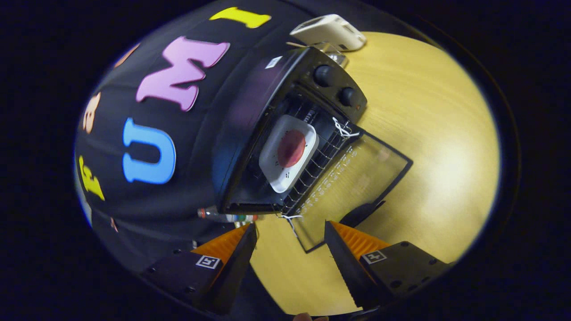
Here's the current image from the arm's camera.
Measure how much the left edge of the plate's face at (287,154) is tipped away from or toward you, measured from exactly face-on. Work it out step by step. Normal (right, down, forward): [-0.74, -0.18, -0.65]
Result: 48 deg away
